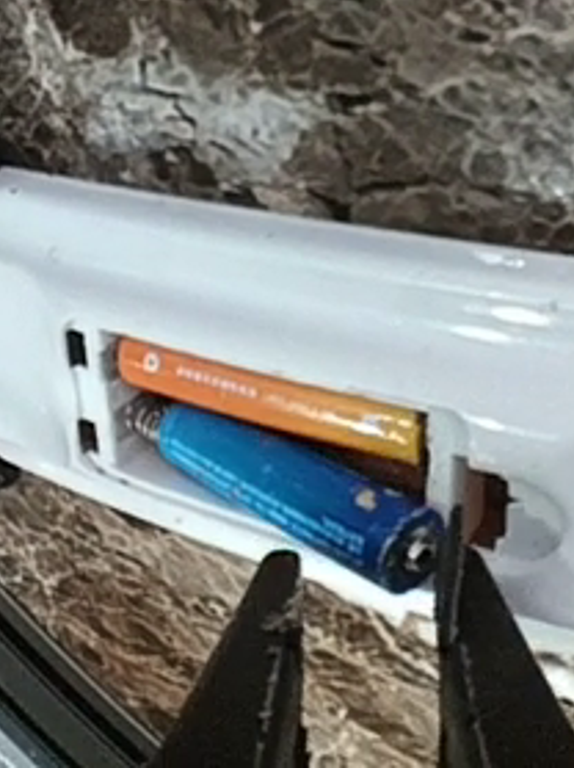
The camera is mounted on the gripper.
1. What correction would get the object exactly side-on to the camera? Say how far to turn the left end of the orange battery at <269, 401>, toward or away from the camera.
Turn it toward the camera by 29°.
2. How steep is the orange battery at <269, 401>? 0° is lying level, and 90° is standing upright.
0°.
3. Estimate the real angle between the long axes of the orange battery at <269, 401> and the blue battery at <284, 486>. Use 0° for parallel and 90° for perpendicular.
11°.
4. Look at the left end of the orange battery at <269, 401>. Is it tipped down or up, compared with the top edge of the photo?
Up.
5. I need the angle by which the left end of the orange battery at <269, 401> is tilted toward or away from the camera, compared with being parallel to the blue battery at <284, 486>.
Toward by 7°.
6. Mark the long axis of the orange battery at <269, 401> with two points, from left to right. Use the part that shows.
<115, 356> and <425, 441>
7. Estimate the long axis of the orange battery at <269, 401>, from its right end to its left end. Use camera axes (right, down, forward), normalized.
x=-0.86, y=-0.22, z=0.46
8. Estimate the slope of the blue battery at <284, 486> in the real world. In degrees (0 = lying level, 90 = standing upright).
10°.
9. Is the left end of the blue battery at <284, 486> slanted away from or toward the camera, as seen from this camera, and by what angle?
Away by 33°.
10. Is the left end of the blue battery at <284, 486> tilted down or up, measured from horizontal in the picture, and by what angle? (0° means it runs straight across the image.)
Up by 27°.
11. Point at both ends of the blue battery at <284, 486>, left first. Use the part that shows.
<133, 405> and <438, 559>
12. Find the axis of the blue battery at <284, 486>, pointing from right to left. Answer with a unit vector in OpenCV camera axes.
x=-0.75, y=-0.33, z=0.57
